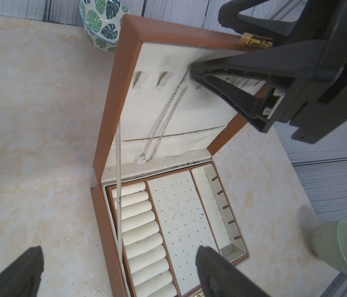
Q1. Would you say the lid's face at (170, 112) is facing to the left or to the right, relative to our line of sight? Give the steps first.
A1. Normal (right, down, forward): (0.48, 0.80, -0.34)
Result: Right

